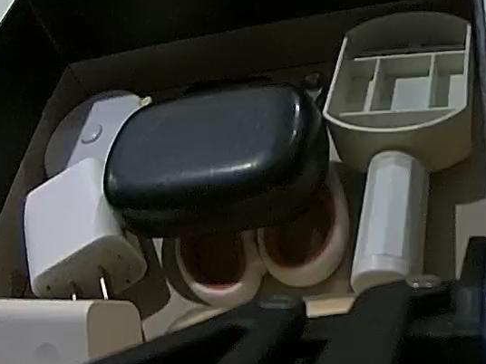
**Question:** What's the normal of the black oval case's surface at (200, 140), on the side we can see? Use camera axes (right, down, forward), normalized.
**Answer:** x=-0.41, y=-0.55, z=-0.73

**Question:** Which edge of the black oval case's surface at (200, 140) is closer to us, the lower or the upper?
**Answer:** the lower edge

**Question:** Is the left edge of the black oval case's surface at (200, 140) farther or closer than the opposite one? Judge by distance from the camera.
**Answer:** farther

